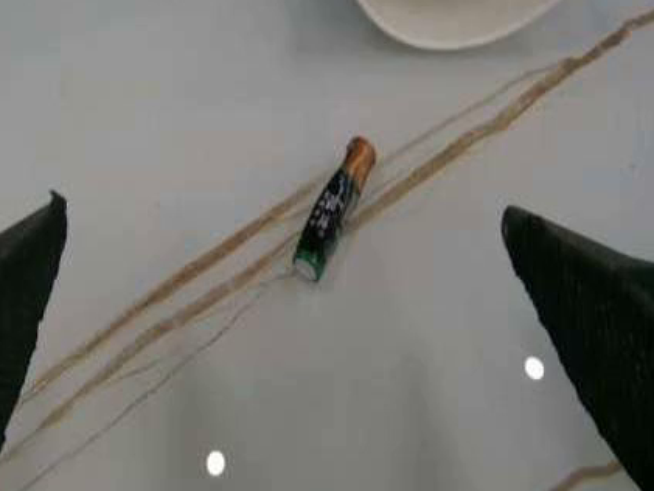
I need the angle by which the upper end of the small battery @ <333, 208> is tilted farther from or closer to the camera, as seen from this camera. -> 32 degrees farther
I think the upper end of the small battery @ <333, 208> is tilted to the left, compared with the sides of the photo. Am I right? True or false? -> False
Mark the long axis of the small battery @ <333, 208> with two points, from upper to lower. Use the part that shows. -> <368, 141> and <300, 273>
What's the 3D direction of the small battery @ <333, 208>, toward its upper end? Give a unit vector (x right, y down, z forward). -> x=0.49, y=-0.73, z=0.48
